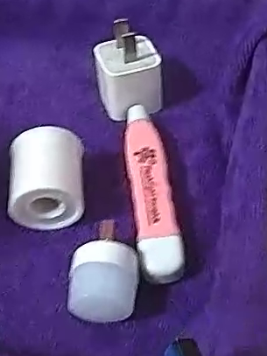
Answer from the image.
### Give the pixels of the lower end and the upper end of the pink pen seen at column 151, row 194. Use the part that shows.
column 164, row 283 and column 136, row 105

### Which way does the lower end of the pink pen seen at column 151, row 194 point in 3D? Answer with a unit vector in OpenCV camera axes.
x=0.10, y=0.75, z=-0.66

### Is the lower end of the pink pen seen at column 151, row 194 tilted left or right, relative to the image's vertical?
Right

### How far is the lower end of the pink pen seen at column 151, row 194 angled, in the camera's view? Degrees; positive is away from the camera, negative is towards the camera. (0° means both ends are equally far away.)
-40

